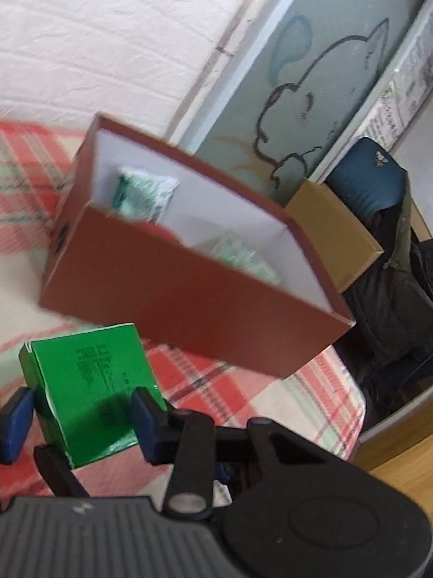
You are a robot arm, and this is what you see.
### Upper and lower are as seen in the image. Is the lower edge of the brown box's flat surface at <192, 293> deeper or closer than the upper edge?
deeper

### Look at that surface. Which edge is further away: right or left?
right

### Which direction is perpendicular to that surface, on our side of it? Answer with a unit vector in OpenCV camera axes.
[0.17, 0.74, -0.64]

